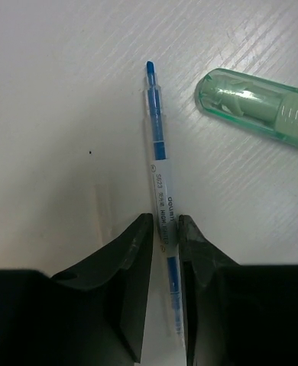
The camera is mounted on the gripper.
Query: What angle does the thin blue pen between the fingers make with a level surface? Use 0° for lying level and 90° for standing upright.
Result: 0°.
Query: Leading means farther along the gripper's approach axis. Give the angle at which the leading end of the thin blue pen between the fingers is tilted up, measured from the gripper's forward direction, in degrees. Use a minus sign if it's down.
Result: 50
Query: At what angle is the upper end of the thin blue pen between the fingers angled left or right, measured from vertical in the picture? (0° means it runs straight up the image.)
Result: Left by 7°.
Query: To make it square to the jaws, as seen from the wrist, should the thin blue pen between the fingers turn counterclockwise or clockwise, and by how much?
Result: Turn it clockwise by 7°.
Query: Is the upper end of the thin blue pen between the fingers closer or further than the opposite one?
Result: Closer.
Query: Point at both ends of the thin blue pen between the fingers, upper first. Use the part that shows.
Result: (148, 61) and (180, 339)
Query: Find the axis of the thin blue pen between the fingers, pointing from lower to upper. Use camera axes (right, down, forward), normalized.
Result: x=-0.12, y=-0.98, z=-0.17
